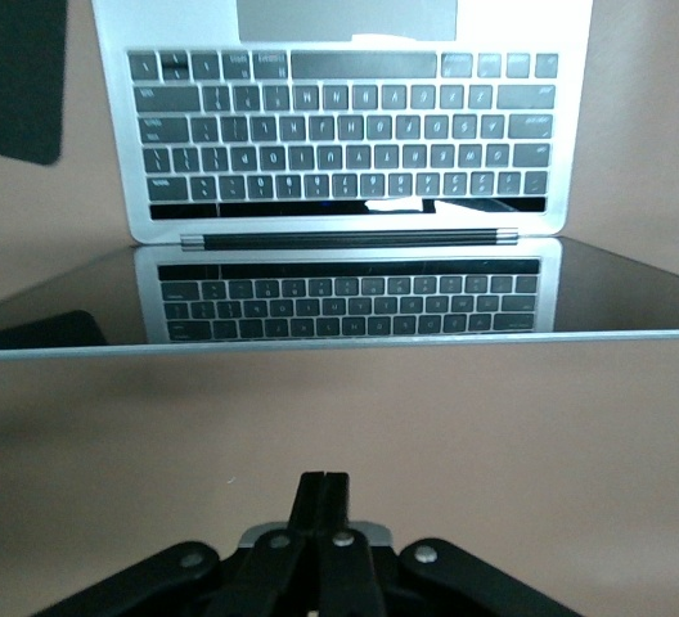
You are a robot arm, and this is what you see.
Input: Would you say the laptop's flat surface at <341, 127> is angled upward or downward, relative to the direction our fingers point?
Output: down
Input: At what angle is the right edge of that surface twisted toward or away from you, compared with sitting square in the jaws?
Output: away by 4 degrees
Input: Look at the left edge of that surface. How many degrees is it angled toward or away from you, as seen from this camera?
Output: toward by 2 degrees
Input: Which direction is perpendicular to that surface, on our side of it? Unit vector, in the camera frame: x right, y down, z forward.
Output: [0.03, 0.31, -0.95]
